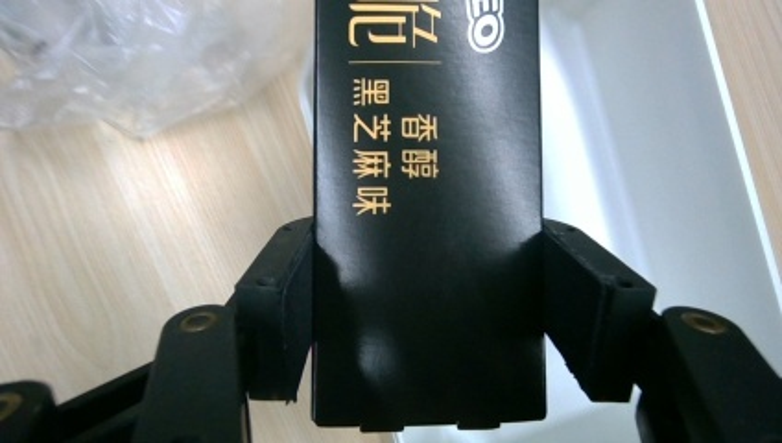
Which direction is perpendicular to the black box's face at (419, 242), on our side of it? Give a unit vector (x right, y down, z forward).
(0.06, -0.04, -1.00)

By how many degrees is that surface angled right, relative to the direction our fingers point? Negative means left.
3

